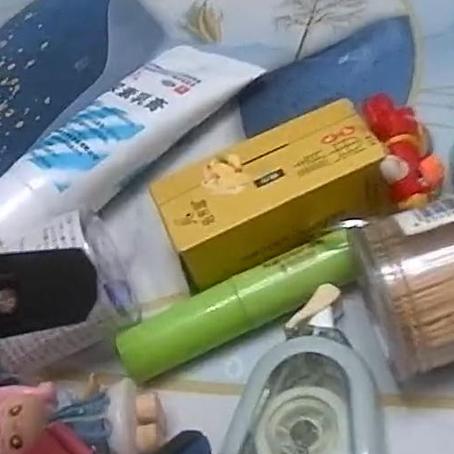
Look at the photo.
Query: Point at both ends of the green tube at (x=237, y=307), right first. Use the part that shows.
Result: (x=351, y=246) and (x=124, y=368)
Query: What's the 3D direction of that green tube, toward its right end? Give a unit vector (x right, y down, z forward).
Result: (0.89, -0.46, -0.03)
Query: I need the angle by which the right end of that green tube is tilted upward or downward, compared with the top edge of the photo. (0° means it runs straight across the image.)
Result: up by 28 degrees
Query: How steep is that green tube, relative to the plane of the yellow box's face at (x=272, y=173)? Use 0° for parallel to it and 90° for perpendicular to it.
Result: 4 degrees
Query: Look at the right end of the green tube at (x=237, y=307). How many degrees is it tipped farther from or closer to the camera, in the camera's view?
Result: closer by 4 degrees
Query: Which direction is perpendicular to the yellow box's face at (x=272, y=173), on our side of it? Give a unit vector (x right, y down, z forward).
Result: (-0.25, -0.57, -0.79)
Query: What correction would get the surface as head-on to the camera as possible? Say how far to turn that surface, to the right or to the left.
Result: turn it right by 14 degrees
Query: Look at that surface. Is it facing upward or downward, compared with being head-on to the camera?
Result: up
